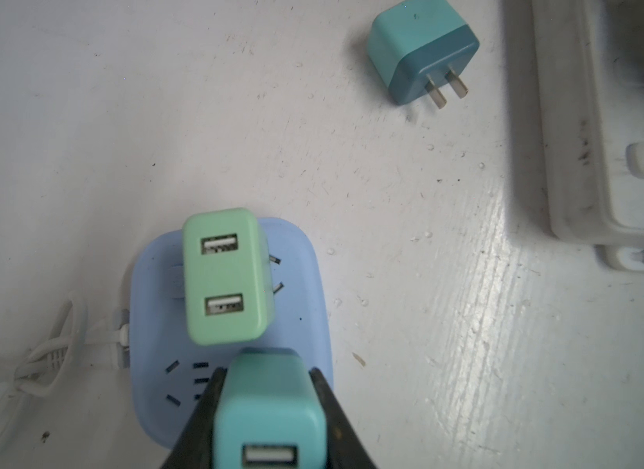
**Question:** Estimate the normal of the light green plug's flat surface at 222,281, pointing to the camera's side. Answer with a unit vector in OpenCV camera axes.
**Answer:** x=0.10, y=-0.17, z=-0.98

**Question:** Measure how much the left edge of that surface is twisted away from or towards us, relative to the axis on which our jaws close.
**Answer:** 6° away

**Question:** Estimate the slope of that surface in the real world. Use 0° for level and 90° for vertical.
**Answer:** 2°

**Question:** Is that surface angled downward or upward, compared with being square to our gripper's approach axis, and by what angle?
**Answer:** 38° up

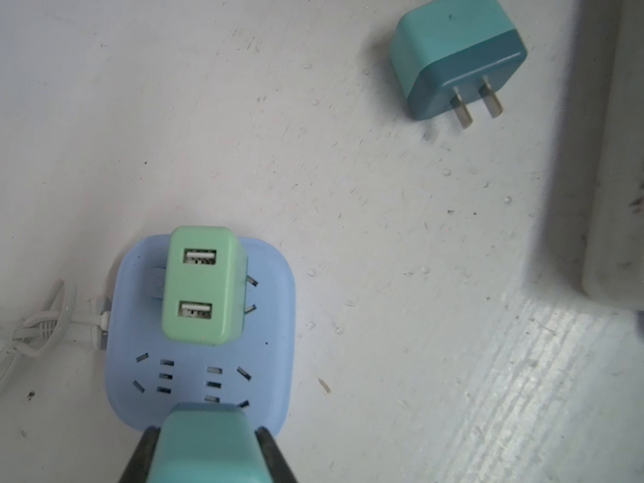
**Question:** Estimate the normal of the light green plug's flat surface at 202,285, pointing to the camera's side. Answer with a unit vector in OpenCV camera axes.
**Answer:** x=0.13, y=-0.22, z=-0.97

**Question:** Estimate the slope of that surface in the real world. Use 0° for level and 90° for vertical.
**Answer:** 4°

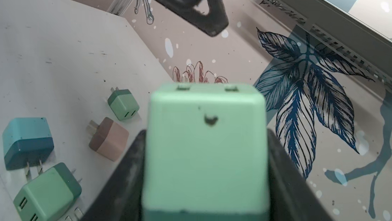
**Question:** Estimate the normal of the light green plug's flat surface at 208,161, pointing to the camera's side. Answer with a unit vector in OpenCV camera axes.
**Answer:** x=0.02, y=0.19, z=-0.98

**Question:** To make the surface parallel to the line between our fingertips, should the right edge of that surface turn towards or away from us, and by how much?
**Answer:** turn it 3° towards us

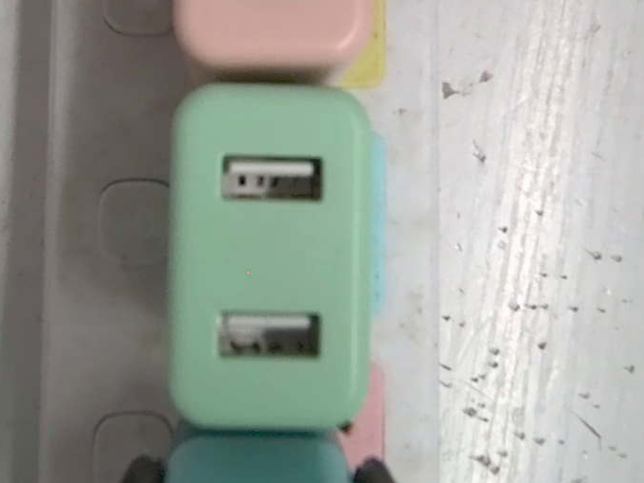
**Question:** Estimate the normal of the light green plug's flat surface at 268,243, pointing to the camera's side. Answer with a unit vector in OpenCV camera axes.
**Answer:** x=0.14, y=0.14, z=-0.98

